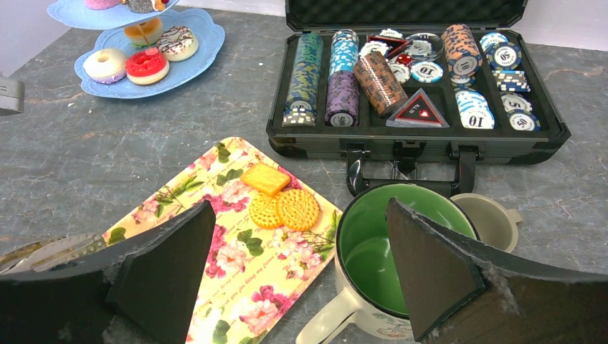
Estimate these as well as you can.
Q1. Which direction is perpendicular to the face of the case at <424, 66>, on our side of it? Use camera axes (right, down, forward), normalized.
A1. [-0.05, -0.53, -0.84]

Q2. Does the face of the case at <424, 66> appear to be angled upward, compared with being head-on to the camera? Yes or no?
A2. yes

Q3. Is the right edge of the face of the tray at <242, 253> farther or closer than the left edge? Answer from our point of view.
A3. closer

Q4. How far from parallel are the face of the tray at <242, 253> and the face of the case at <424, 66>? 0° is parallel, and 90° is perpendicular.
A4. 3°

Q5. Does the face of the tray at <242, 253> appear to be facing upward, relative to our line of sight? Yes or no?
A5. yes

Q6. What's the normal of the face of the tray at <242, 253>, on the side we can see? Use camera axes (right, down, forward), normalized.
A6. [-0.08, -0.57, -0.82]

